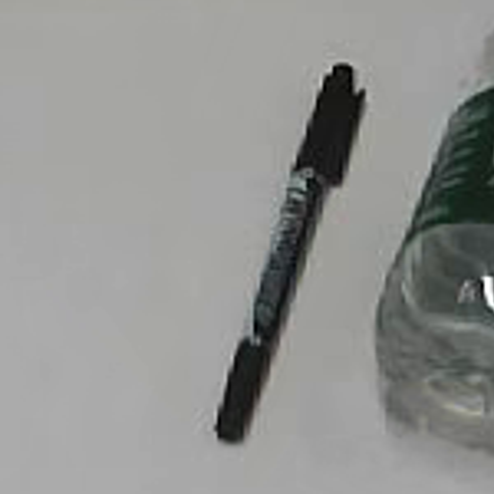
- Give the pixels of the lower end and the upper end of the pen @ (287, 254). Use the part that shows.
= (223, 439) and (352, 66)
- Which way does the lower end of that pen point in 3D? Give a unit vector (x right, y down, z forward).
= (-0.27, 0.72, -0.64)
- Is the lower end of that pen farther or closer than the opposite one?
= Closer.
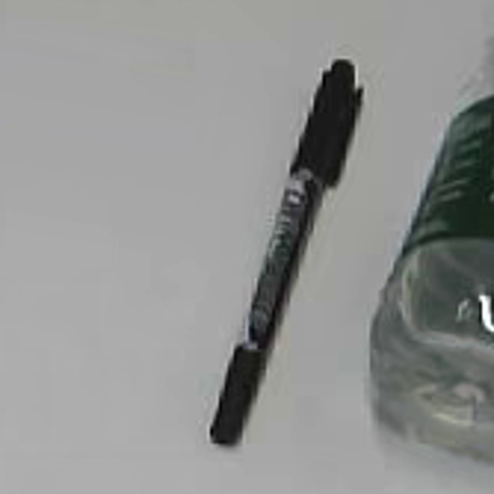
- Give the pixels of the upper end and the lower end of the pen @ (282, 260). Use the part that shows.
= (351, 62) and (218, 445)
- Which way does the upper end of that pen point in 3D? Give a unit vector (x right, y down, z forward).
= (0.27, -0.74, 0.62)
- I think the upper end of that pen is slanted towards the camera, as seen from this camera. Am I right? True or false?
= False.
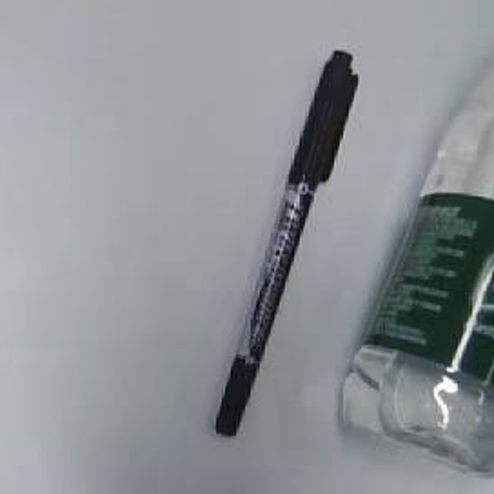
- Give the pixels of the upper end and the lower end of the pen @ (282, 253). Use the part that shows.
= (347, 53) and (223, 435)
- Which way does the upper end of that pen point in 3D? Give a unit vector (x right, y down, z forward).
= (0.30, -0.95, 0.12)
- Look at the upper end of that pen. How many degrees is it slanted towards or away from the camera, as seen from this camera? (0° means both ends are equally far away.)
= 7° away.
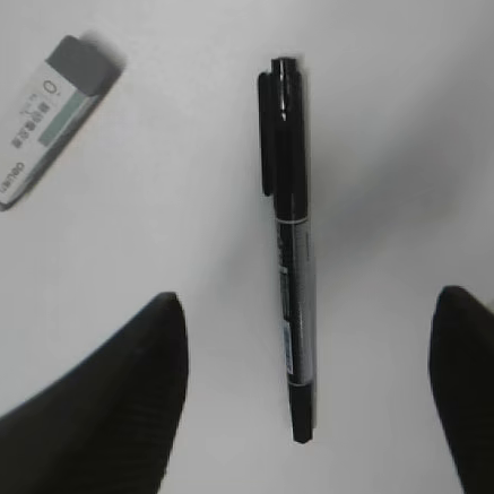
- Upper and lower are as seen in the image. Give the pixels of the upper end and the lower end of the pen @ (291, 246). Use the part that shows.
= (278, 58) and (305, 442)
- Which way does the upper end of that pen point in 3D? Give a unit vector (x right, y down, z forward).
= (-0.10, -0.91, -0.41)
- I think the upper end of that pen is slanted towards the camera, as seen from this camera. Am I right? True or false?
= True.
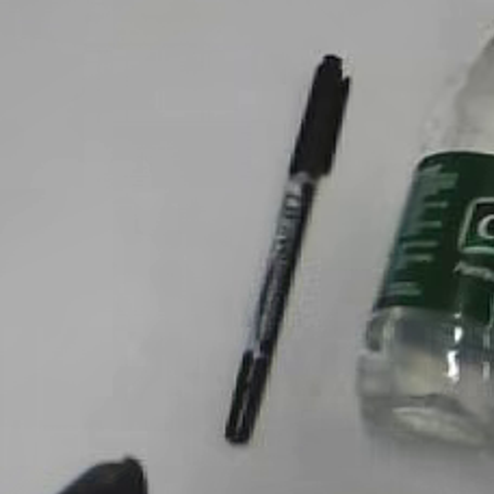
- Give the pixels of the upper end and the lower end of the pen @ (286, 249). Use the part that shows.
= (338, 57) and (232, 442)
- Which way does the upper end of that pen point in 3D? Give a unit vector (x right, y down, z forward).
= (0.26, -0.92, 0.29)
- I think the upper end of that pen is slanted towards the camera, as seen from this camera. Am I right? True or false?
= False.
